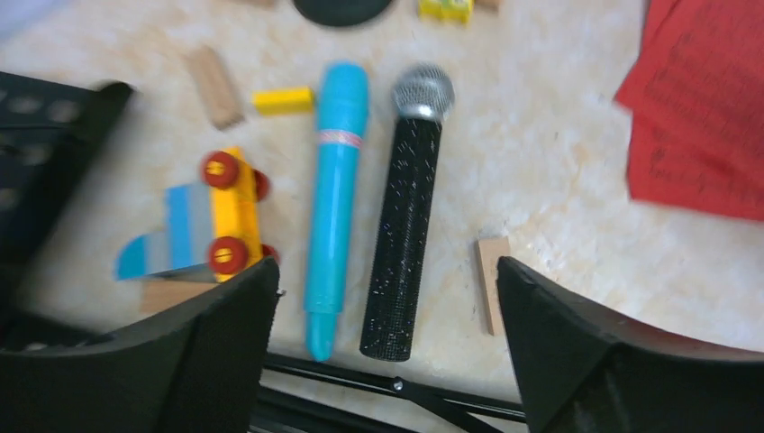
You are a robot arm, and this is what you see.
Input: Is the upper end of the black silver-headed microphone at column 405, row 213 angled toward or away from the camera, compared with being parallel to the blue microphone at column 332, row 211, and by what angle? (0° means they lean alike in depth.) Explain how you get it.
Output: Ends: upper column 426, row 64; lower column 383, row 360
Axis, lower to upper (right, down, forward): x=0.15, y=-0.98, z=0.13
Other ends: upper column 345, row 62; lower column 319, row 361
Other axis, lower to upper: x=0.07, y=-0.99, z=0.10
Result: 2 degrees away from the camera.
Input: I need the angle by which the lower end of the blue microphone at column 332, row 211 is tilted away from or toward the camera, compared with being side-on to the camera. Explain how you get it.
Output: Ends: lower column 319, row 361; upper column 345, row 62
Axis, upper to lower (right, down, forward): x=-0.07, y=0.99, z=-0.10
Result: 7 degrees toward the camera.
